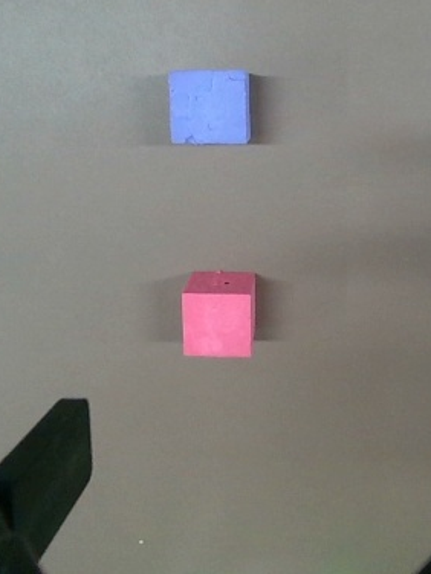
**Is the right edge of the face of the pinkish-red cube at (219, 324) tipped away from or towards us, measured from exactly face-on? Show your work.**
Normal (right, down, forward): x=-0.14, y=0.33, z=-0.93
Result: Towards us.

